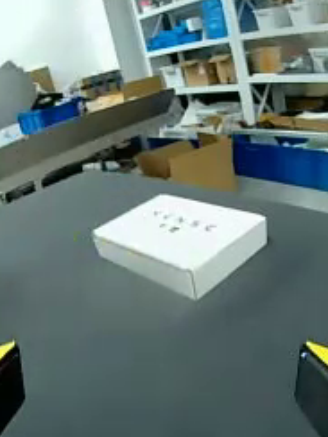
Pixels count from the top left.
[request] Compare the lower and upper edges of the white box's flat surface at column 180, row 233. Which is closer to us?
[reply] Lower
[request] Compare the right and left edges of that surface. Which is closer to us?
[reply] Right
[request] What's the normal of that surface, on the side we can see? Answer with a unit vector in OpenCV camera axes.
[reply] x=-0.20, y=-0.89, z=-0.42
